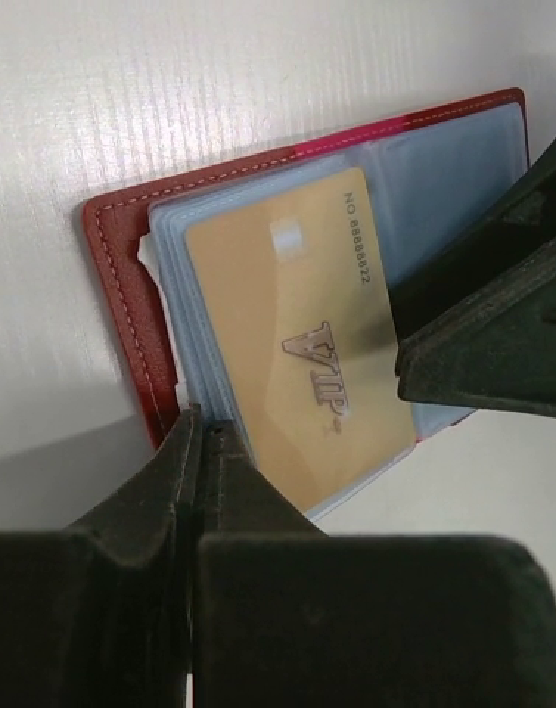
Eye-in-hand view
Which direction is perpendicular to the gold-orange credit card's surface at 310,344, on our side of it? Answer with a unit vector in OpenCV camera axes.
(0.51, 0.15, -0.85)

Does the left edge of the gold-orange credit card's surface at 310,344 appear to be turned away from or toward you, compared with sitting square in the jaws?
toward me

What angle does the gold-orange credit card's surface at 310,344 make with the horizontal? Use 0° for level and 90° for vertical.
3 deg

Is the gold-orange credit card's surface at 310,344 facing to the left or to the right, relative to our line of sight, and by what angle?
to the right by 34 deg

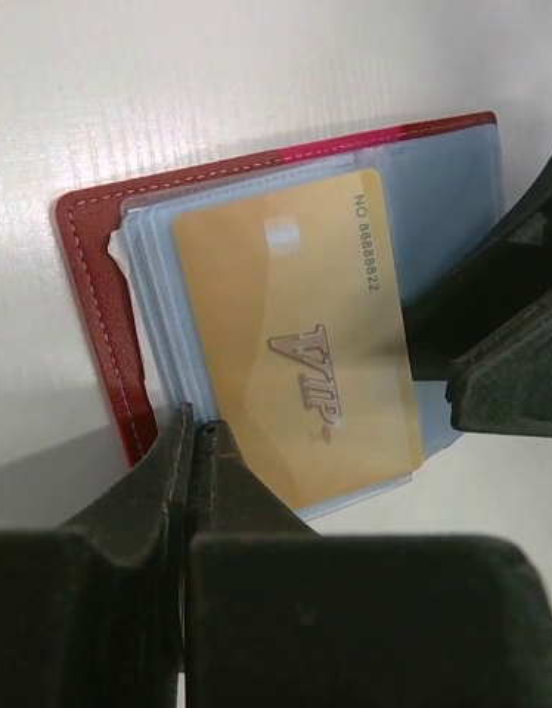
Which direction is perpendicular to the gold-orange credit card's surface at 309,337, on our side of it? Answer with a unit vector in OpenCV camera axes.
(0.30, 0.16, -0.94)

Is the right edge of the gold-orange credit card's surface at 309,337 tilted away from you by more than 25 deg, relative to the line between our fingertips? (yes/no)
no

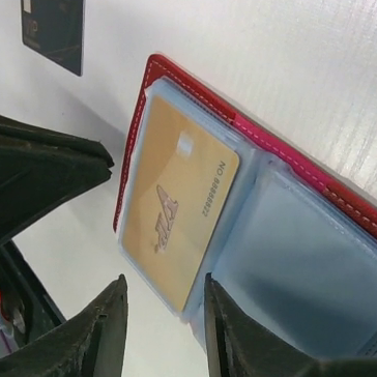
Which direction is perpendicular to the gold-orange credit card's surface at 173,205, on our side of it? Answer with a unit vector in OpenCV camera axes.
(-0.75, 0.15, -0.64)

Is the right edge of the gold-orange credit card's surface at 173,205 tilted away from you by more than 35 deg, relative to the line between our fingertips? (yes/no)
no

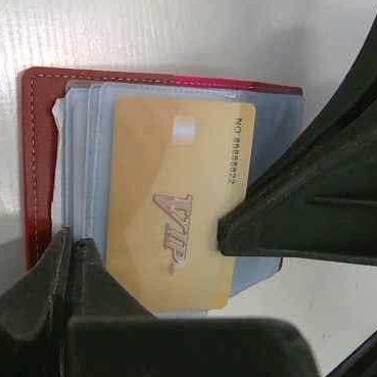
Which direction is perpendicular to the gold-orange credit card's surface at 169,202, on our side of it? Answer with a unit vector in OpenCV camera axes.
(0.36, 0.21, -0.91)

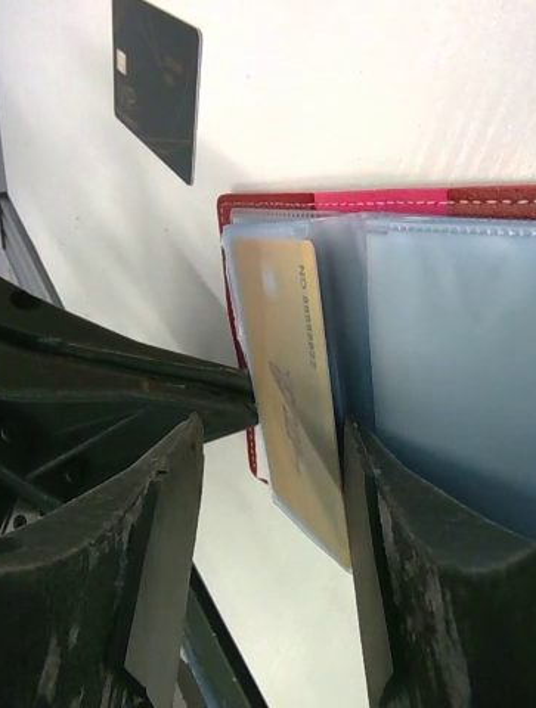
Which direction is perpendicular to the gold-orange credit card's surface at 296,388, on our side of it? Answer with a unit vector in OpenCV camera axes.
(-0.89, 0.25, -0.39)

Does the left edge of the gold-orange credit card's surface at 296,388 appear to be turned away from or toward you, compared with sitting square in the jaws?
away from me

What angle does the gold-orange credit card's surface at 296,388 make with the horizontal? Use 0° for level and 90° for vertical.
6 deg

